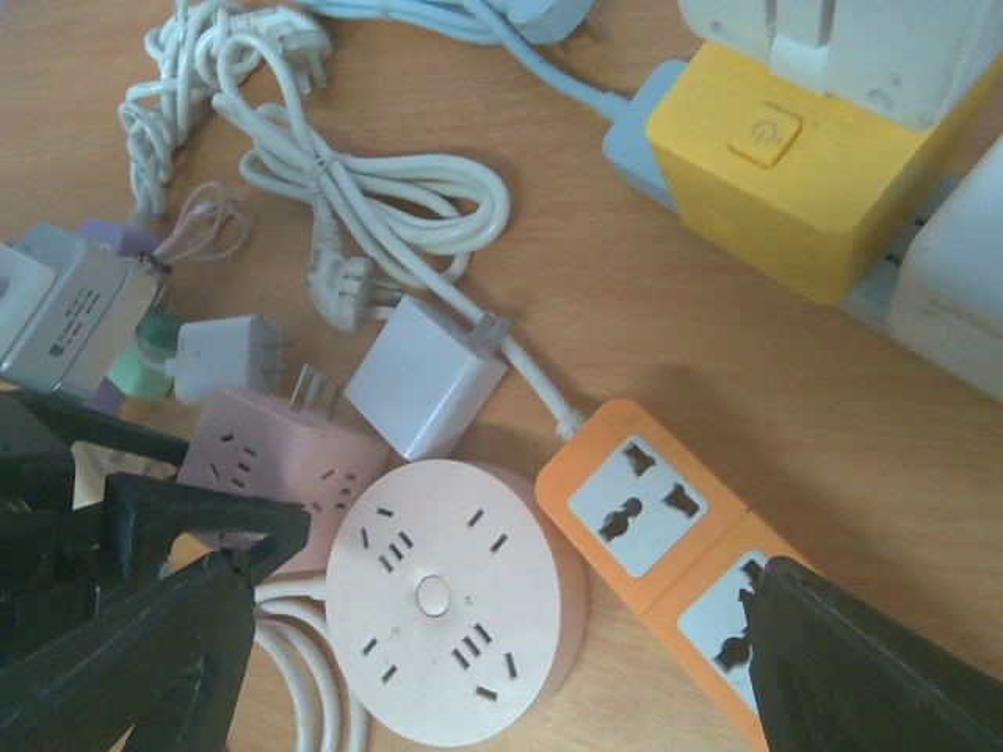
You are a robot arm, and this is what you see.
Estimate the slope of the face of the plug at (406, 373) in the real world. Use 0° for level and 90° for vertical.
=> 4°
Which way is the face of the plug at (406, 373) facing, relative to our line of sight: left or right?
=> left
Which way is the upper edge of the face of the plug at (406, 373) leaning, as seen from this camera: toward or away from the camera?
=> away from the camera
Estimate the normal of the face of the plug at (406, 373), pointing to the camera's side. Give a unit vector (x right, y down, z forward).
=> (-0.47, -0.13, -0.88)
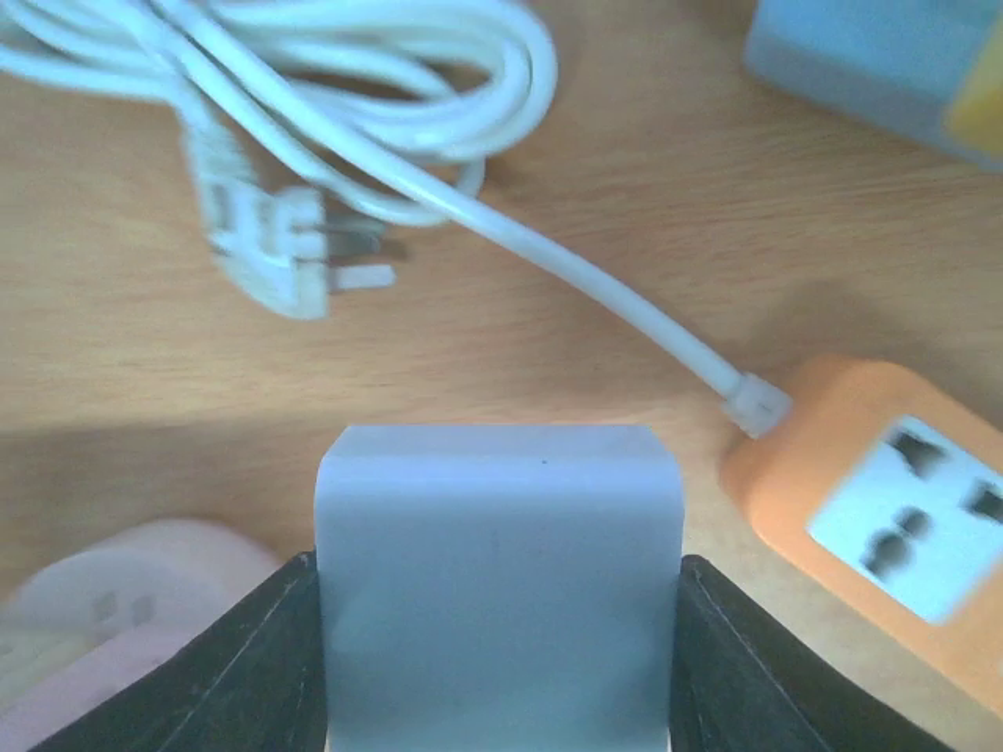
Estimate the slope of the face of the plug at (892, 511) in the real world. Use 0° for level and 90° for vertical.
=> 1°
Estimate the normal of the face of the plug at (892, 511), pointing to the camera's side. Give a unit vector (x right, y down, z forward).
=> (-0.17, 0.07, -0.98)
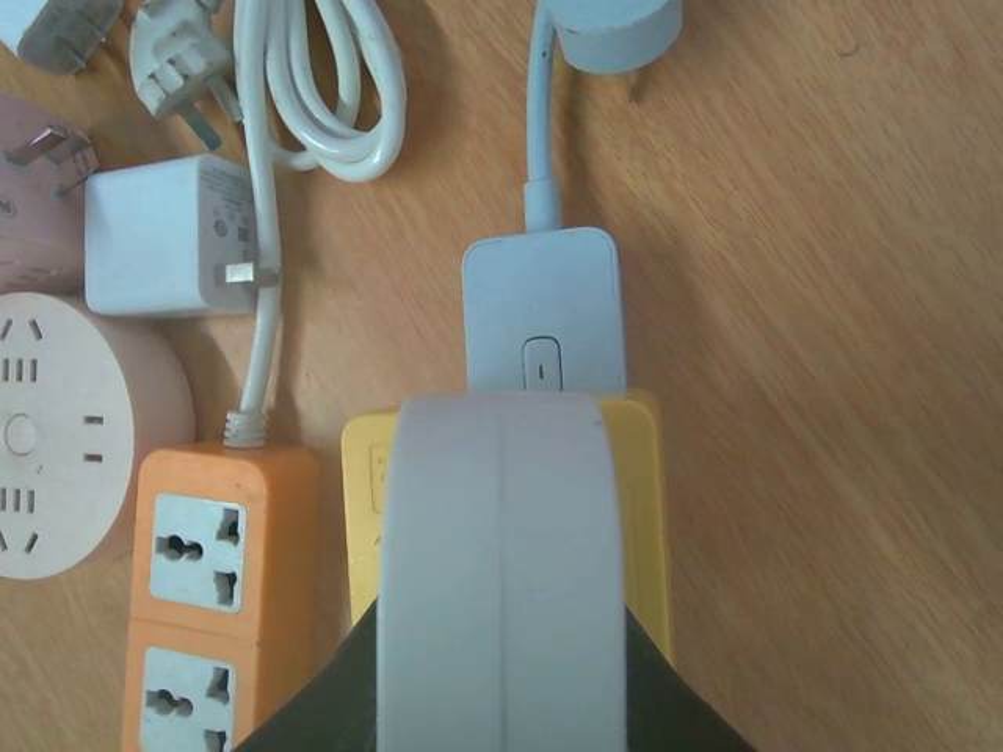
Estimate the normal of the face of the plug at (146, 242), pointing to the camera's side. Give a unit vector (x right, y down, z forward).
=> (-0.31, 0.01, -0.95)
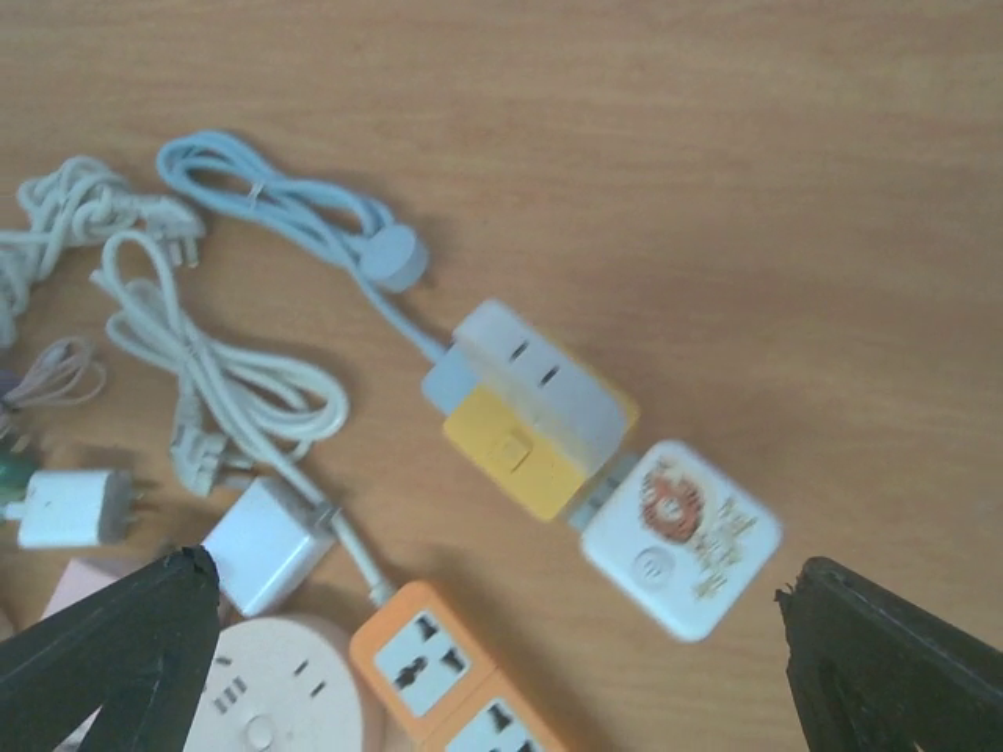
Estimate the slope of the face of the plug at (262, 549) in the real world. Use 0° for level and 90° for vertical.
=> 4°
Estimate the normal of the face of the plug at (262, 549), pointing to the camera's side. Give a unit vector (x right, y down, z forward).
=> (-0.19, -0.24, -0.95)
